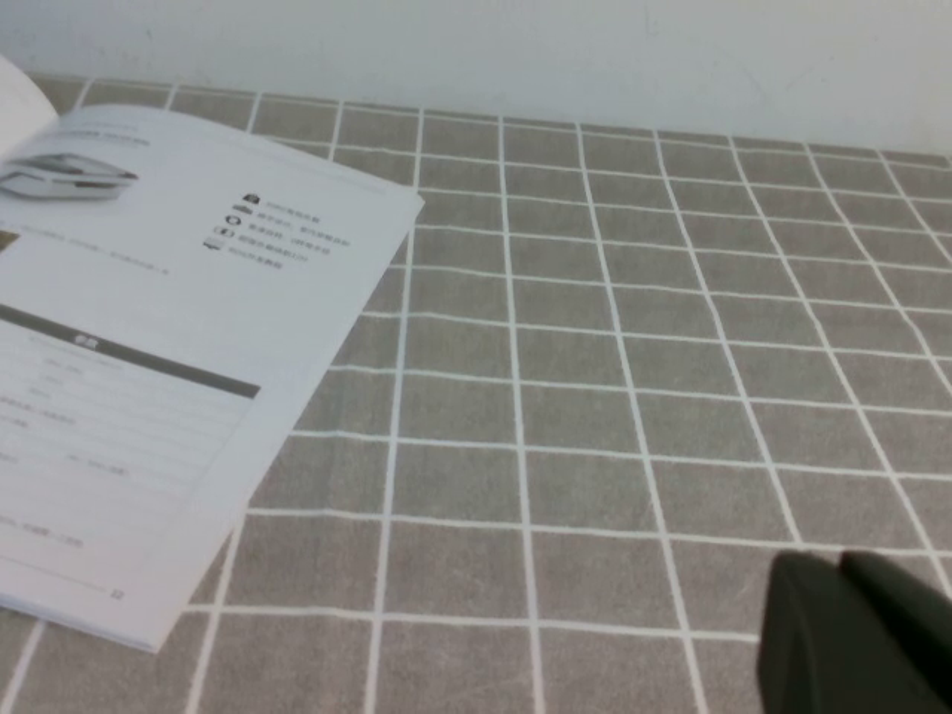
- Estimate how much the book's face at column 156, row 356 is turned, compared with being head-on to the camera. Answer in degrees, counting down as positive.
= -49
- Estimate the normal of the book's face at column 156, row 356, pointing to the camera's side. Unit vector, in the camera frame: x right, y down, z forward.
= x=0.19, y=-0.76, z=-0.63
